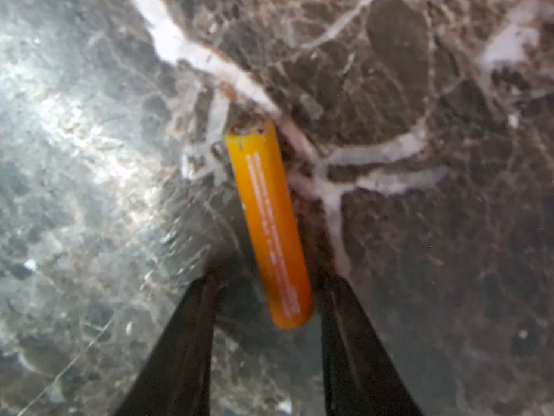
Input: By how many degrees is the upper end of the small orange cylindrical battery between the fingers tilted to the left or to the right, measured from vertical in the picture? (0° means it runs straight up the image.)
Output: 15 degrees to the left.
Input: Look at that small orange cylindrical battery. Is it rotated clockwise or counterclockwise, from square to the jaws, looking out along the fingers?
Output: Counterclockwise.
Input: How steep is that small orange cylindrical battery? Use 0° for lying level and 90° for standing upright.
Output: 3 degrees.
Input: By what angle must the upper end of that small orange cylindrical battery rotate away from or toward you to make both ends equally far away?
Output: Turn it 30 degrees away from me.
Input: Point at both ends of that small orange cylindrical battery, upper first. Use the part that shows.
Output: [245, 124] and [298, 326]
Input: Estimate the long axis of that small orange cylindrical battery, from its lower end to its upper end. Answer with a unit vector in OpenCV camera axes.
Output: x=-0.24, y=-0.85, z=-0.46
